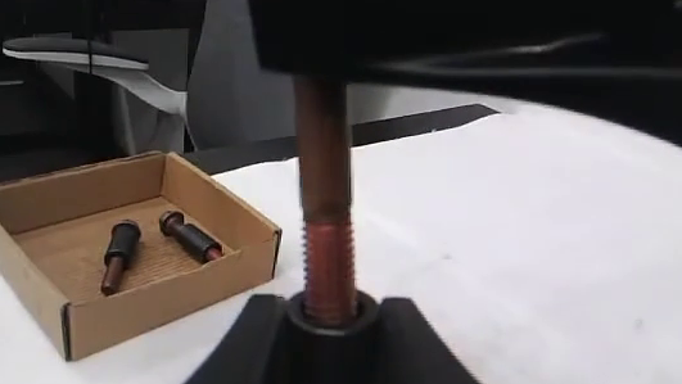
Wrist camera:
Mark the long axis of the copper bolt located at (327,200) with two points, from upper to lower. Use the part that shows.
(319,76) and (335,326)
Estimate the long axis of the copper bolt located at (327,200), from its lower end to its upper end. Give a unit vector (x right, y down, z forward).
[-0.05, -0.94, -0.33]
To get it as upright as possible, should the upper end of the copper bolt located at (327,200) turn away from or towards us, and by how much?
Turn it 7 degrees towards us
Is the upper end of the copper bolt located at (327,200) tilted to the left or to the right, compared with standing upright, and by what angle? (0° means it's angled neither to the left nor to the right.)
11 degrees left
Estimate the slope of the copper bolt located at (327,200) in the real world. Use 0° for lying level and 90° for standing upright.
77 degrees
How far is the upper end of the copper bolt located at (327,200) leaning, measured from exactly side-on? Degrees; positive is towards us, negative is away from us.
21
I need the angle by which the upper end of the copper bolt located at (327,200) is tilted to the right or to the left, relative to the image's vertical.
4 degrees left
